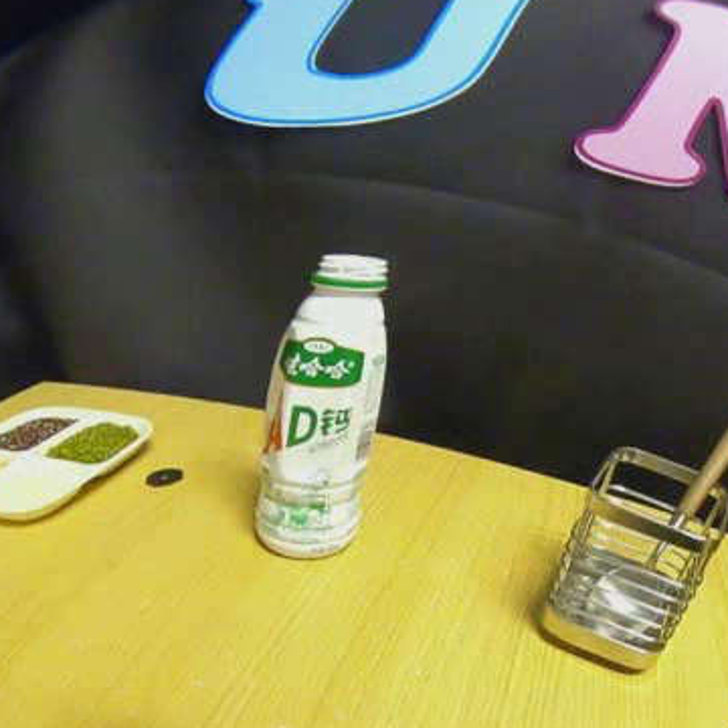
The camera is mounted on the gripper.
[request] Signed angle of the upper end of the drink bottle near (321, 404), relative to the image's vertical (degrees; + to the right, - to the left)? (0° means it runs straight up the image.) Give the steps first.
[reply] Ends: upper (358, 254); lower (300, 558)
Result: 11
